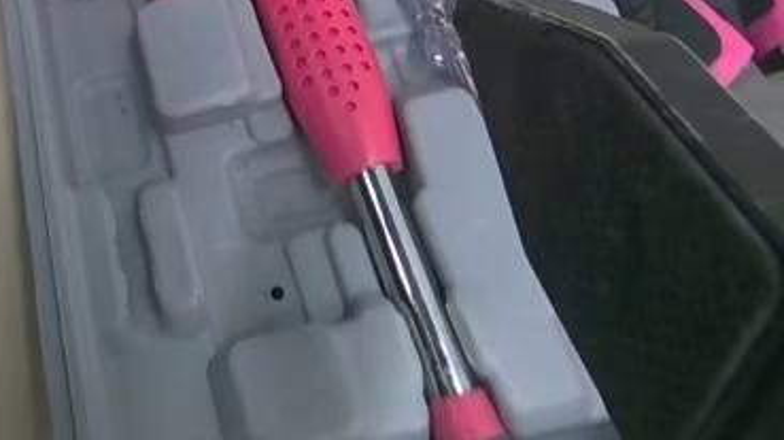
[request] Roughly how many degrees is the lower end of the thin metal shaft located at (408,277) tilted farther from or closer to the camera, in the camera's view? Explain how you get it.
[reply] Ends: lower (457,395); upper (364,171)
Axis, upper to lower (right, down, forward): (0.34, 0.91, -0.23)
Result: Closer to the camera by 10 degrees
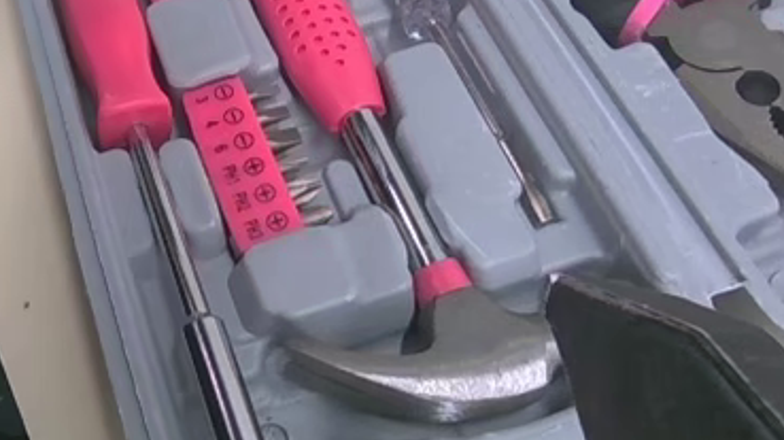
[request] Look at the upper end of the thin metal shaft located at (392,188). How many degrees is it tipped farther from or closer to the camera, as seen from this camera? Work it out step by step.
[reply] Ends: upper (349,115); lower (435,263)
Axis, lower to upper (right, down, forward): (-0.44, -0.78, 0.44)
Result: Farther from the camera by 28 degrees
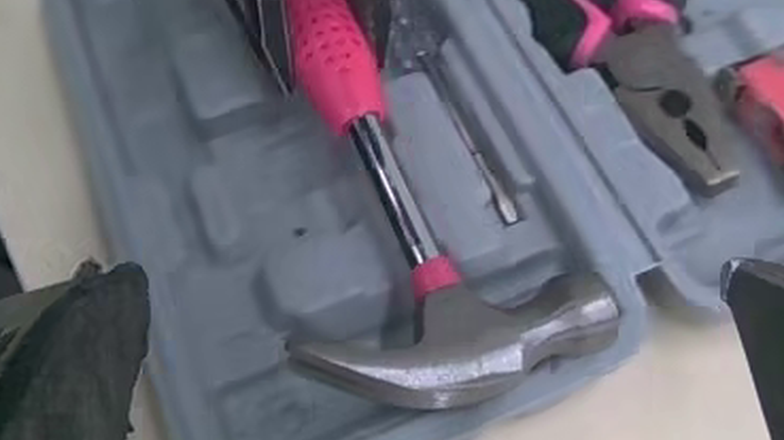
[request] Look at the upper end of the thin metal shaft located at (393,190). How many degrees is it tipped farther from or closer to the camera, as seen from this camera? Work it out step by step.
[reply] Ends: upper (360,118); lower (426,262)
Axis, lower to upper (right, down, forward): (-0.40, -0.89, 0.23)
Result: Farther from the camera by 15 degrees
